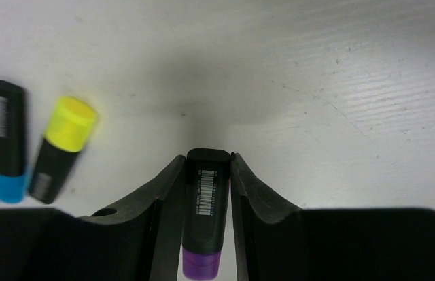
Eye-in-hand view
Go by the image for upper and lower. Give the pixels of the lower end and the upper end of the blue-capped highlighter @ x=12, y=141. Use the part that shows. x=12, y=203 and x=12, y=81
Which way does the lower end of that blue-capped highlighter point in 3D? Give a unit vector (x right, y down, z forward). (-0.34, 0.80, 0.49)
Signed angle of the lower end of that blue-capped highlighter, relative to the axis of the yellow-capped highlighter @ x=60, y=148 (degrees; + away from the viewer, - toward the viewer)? -10
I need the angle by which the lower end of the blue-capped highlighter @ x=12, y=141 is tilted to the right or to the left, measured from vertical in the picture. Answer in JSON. {"direction": "none", "degrees": 0}
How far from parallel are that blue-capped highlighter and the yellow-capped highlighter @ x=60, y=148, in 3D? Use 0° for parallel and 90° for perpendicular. 14°
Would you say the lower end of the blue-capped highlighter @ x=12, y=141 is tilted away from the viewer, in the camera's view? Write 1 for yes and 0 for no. 1
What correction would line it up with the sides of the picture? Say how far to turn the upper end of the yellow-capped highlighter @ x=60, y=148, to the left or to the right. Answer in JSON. {"turn": "left", "degrees": 23}
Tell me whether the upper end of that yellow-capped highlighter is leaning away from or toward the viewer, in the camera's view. Toward
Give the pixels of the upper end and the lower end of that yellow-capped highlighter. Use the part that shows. x=80, y=100 and x=38, y=201
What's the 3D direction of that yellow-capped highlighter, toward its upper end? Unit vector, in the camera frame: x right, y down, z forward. (0.55, -0.67, -0.50)
